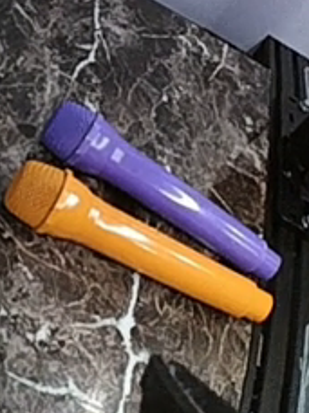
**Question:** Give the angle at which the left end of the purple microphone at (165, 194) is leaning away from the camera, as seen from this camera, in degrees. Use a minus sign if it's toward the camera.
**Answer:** -19

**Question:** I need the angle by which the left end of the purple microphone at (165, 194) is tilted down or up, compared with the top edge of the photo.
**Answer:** up by 35 deg

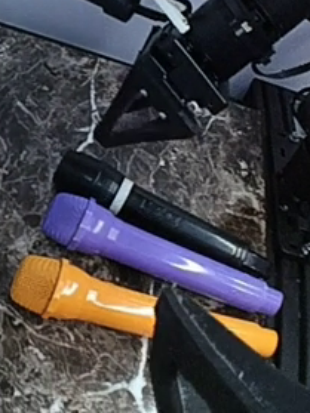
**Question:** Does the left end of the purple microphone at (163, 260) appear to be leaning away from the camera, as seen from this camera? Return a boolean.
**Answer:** false

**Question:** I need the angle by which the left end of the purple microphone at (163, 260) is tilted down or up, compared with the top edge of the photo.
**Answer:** up by 22 deg

